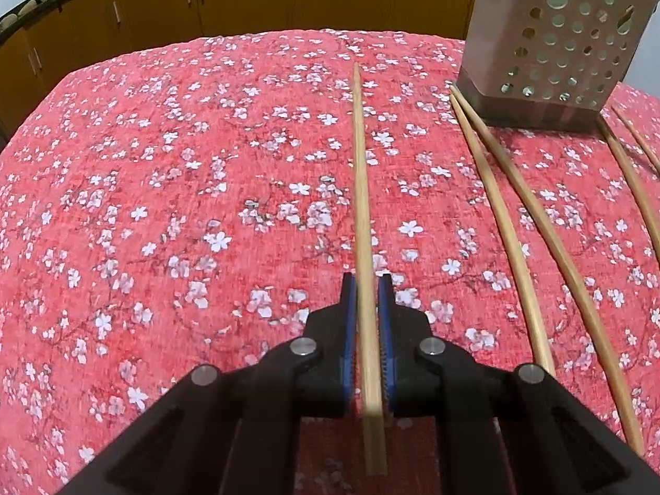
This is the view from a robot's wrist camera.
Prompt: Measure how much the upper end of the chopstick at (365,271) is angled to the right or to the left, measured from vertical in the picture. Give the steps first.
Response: Ends: upper (355,63); lower (375,475)
Result: To the left by 3°.

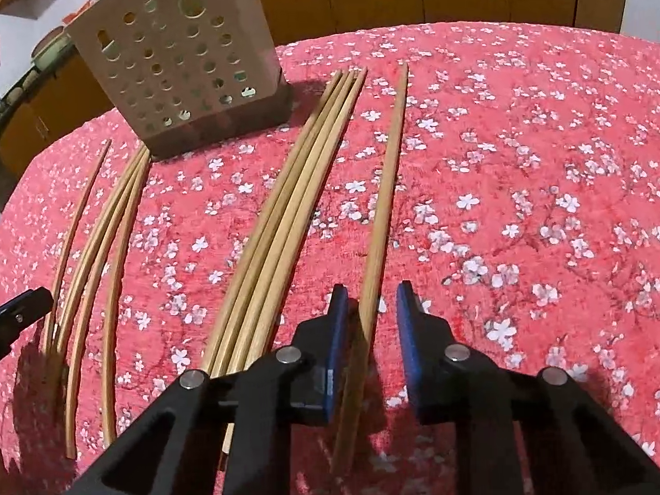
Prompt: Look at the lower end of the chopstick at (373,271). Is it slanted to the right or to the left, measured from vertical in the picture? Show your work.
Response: Ends: lower (339,475); upper (405,63)
Result: To the left.

